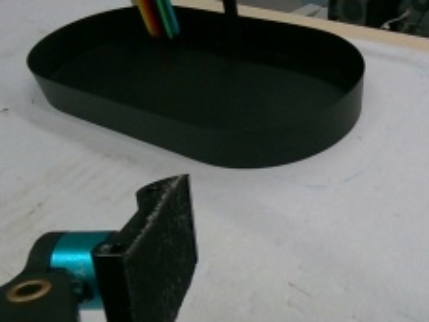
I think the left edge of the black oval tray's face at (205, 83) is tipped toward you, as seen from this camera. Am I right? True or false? false
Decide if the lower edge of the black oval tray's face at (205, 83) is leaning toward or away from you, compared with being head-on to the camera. toward me
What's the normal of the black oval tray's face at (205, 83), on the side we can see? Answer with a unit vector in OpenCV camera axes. x=-0.20, y=-0.77, z=-0.60
